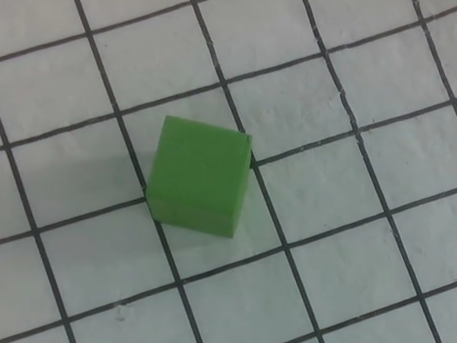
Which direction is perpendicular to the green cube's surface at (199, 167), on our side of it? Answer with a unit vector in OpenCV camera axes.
[0.00, -0.31, -0.95]
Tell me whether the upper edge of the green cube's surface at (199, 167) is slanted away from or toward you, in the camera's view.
away
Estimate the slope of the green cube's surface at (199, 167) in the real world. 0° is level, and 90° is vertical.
4 degrees
